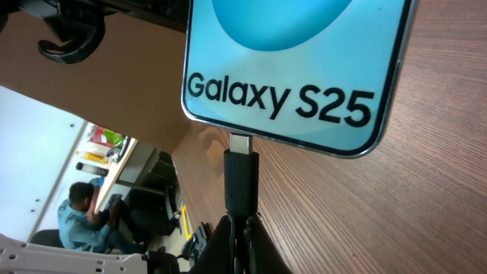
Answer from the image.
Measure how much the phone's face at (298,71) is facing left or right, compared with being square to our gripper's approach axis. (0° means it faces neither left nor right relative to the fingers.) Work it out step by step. Normal (right, down, forward): [-0.56, 0.08, -0.83]
Fingers: [0.00, -0.42, 0.91]
Result: 36° left.
